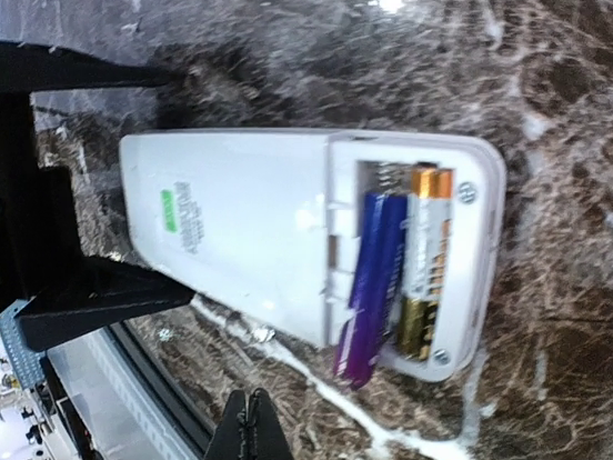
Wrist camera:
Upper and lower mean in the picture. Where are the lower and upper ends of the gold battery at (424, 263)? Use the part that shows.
(410, 359) and (431, 166)
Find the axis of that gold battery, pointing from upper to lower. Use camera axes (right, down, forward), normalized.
(0.01, 0.96, 0.29)
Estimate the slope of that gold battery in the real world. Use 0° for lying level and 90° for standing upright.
1 degree
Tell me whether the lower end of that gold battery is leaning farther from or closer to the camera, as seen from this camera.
Farther
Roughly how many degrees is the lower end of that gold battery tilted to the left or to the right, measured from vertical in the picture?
Left by 6 degrees
